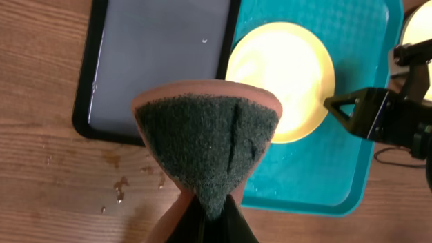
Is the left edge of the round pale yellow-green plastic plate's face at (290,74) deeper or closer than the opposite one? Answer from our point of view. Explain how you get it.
Normal (right, down, forward): (0.21, 0.07, -0.98)
Result: closer
